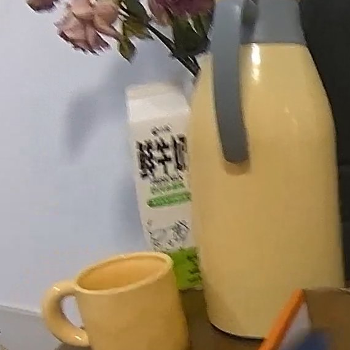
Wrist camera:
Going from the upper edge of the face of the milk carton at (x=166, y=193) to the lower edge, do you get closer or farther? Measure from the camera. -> Farther
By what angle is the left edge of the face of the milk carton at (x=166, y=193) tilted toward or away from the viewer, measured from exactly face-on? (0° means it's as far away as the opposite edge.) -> 0 deg
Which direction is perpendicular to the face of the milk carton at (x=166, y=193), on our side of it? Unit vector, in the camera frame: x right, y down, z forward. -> [0.02, 0.11, -0.99]
